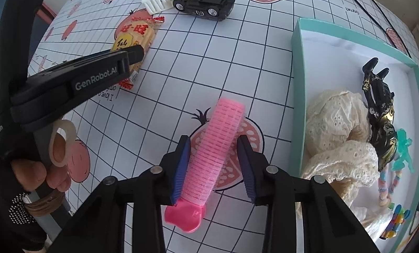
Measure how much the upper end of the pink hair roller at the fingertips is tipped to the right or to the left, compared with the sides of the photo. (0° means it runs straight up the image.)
right by 22 degrees
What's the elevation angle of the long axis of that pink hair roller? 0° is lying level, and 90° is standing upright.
6 degrees
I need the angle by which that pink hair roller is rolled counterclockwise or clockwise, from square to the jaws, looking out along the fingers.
CW by 25 degrees
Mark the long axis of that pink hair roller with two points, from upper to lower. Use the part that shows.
<232, 100> and <180, 229>
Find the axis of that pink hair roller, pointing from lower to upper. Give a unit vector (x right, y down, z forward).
[0.36, -0.92, 0.15]
